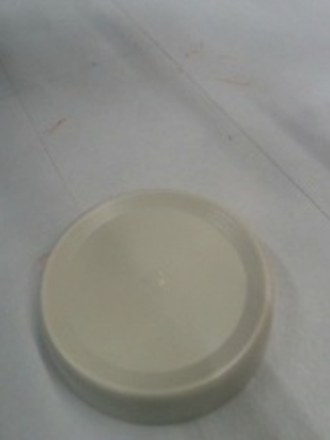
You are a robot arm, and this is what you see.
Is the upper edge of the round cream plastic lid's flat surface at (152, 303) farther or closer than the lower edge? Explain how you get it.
Normal (right, down, forward): (-0.04, -0.57, -0.82)
Result: farther

